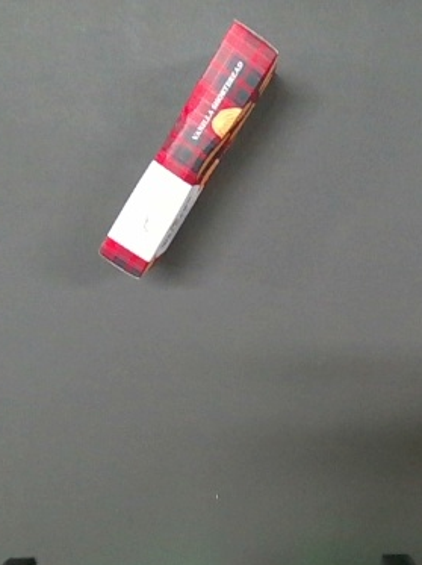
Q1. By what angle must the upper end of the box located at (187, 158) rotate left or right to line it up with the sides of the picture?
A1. turn it 31 deg left

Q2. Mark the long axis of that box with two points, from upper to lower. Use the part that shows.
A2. (259, 36) and (121, 269)

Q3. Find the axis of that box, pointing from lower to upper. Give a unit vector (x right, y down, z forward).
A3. [0.54, -0.83, -0.16]

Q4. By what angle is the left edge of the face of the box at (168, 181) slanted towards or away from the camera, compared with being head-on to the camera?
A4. 8 deg away from the camera

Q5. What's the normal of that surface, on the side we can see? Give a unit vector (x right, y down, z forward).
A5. [-0.07, 0.15, -0.99]

